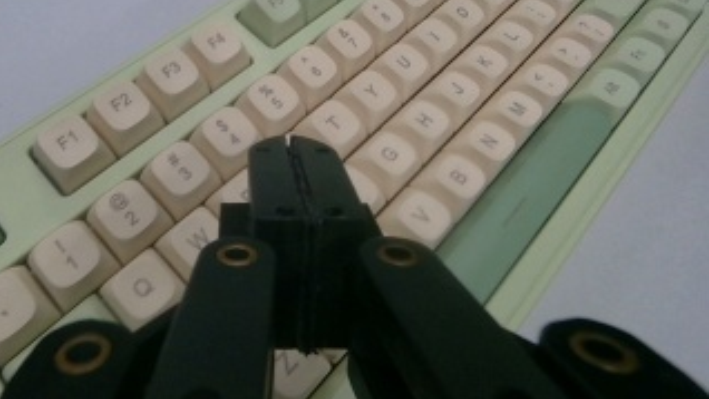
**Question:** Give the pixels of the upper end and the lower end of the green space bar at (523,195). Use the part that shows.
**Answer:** (602,103) and (452,278)

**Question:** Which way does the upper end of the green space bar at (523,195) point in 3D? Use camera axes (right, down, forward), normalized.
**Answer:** x=0.63, y=-0.60, z=0.49

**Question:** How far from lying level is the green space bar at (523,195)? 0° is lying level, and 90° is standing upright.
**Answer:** 0°

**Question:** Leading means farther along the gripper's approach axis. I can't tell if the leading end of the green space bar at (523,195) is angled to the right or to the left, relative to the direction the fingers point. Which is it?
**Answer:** Right

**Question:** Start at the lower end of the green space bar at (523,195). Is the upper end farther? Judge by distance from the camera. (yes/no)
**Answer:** Yes

